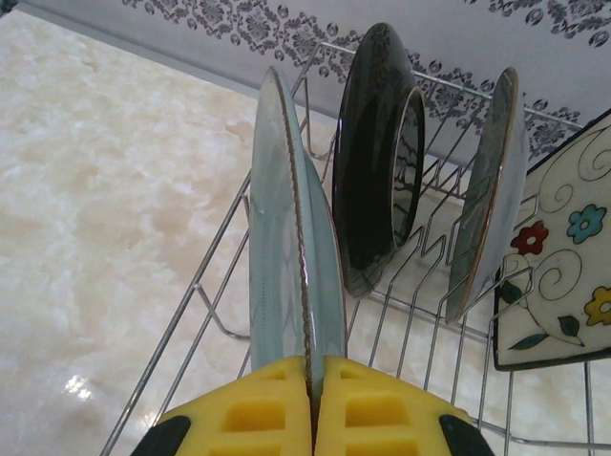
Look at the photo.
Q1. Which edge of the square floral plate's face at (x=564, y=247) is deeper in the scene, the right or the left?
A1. left

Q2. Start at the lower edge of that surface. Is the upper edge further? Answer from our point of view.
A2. yes

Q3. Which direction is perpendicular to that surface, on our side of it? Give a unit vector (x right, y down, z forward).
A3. [-0.91, -0.39, -0.12]

